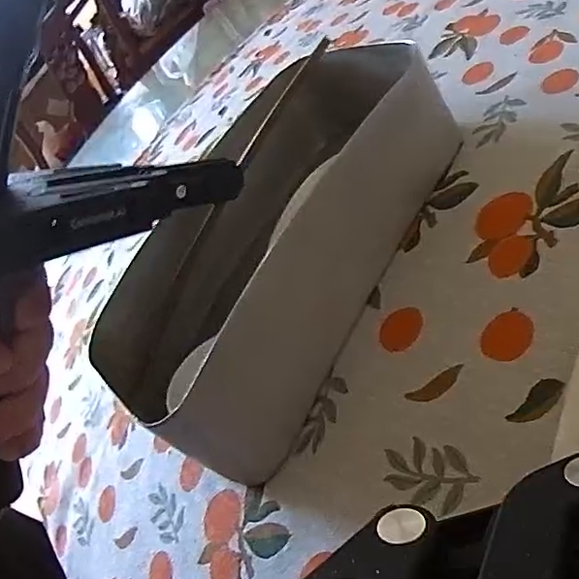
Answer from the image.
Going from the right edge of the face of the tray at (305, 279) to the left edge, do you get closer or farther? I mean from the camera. Closer.
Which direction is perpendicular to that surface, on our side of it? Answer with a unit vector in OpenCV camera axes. (0.58, 0.16, -0.79)
